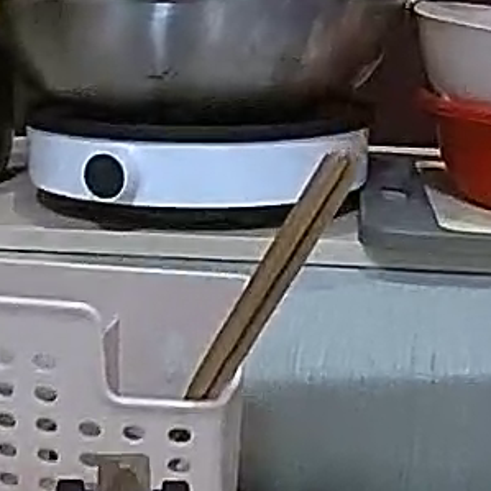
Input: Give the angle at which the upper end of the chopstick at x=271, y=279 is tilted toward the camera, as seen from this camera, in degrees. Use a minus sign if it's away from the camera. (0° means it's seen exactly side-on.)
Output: 39
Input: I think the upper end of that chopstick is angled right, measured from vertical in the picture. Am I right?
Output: yep
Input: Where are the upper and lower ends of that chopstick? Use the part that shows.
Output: x=347, y=153 and x=194, y=405
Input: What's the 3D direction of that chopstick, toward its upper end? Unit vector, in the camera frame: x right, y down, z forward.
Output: [0.39, -0.69, -0.61]
